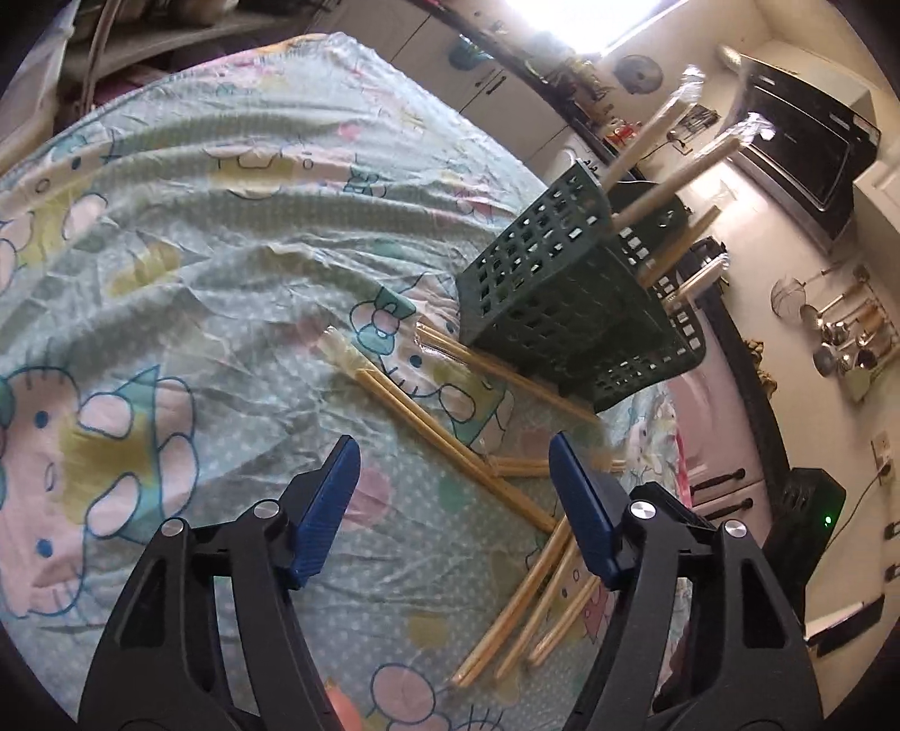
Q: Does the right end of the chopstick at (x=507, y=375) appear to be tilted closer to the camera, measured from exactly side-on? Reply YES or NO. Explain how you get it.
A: Ends: right (x=598, y=421); left (x=414, y=329)
Axis, left to right (right, down, forward): [0.78, 0.36, 0.51]
Result: NO
